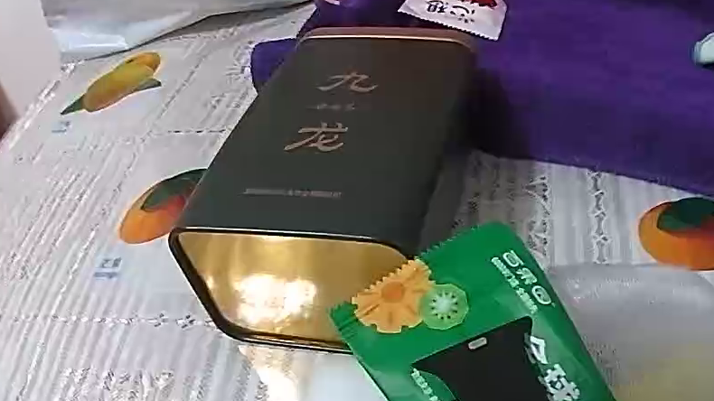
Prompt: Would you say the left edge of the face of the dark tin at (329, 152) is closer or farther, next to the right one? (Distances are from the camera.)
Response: Farther.

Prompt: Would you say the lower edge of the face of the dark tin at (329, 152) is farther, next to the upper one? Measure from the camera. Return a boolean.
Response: False

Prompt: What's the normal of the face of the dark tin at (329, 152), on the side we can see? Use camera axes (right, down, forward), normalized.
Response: [-0.14, -0.71, -0.69]

